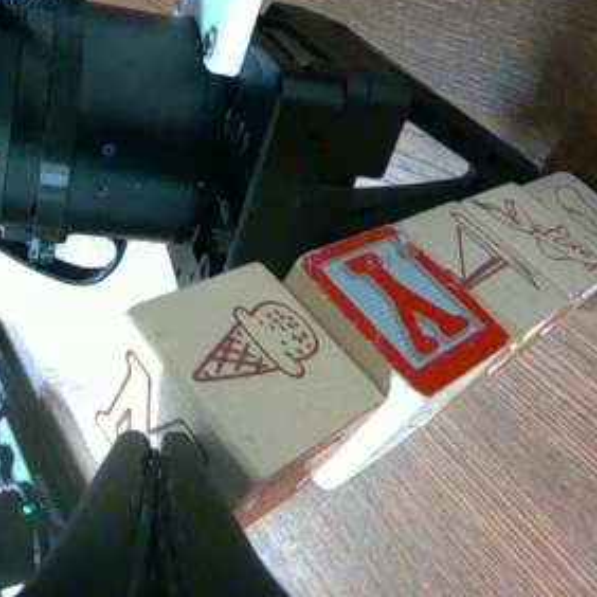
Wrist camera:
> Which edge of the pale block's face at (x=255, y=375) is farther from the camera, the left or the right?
the right edge
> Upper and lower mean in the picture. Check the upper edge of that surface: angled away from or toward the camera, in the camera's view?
away from the camera
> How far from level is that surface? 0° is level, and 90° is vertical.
86°
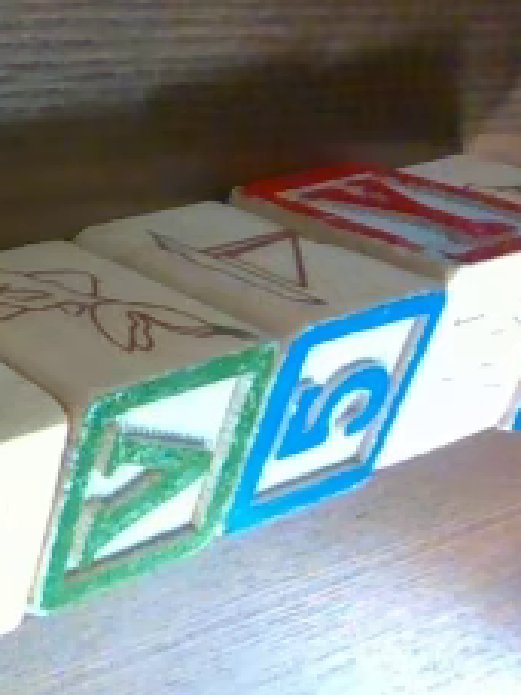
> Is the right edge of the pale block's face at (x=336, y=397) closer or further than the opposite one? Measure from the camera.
further
